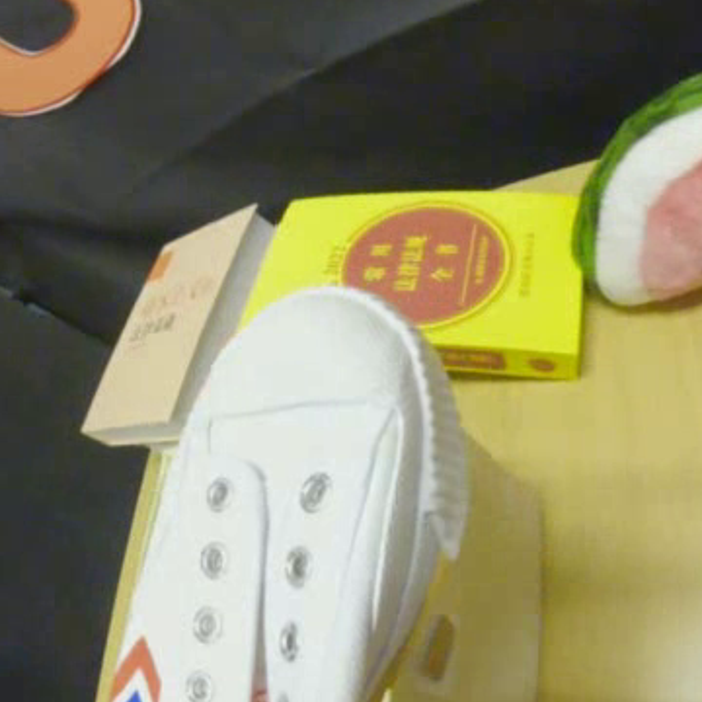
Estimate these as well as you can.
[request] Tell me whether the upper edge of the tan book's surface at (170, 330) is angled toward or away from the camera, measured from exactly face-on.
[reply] away from the camera
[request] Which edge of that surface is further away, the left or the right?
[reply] the left edge
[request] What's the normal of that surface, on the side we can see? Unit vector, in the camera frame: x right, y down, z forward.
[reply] [-0.58, -0.50, -0.65]
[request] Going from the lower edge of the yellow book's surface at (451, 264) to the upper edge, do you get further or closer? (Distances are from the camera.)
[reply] further
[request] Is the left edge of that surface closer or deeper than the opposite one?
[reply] deeper
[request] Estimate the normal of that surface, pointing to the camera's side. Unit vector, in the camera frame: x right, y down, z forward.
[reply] [-0.29, -0.48, -0.83]
